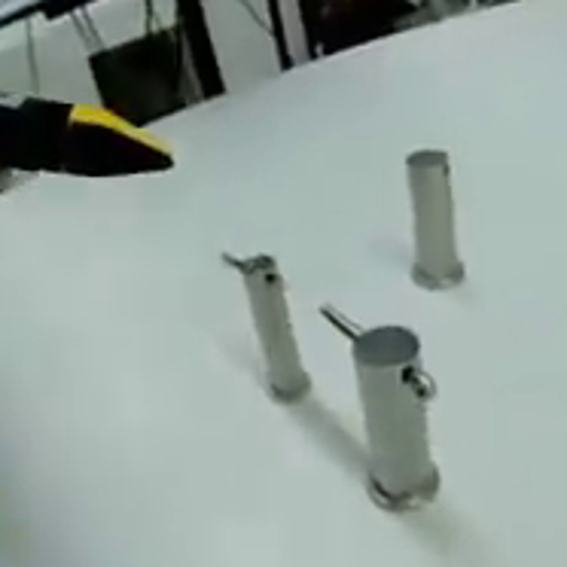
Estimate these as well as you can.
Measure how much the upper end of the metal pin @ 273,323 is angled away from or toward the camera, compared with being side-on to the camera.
Toward by 36 degrees

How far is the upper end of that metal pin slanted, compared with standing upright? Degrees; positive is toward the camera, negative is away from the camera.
0

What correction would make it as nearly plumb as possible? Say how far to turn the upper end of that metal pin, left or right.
Turn it left by 1 degree

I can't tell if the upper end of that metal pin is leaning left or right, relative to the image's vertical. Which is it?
Left

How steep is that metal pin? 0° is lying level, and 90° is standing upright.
89 degrees

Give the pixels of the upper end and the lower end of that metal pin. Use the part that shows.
254,246 and 291,400

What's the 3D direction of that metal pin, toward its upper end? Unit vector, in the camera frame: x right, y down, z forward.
[-0.18, -0.82, -0.54]

